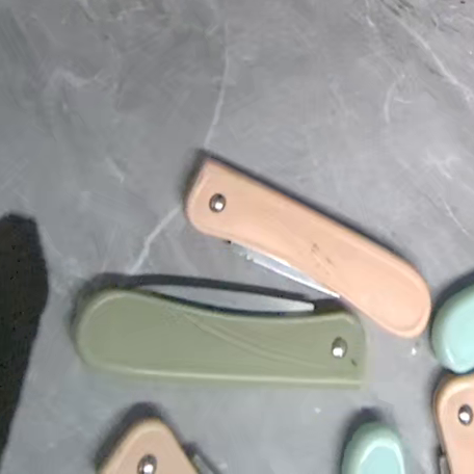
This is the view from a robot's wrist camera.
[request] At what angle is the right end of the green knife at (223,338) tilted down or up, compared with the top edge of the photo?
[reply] 5° down
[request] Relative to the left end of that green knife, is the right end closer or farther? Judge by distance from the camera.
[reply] Farther
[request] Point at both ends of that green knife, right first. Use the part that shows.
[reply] (366,350) and (72,325)
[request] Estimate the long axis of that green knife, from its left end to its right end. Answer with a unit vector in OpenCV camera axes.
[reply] [0.98, 0.15, 0.14]
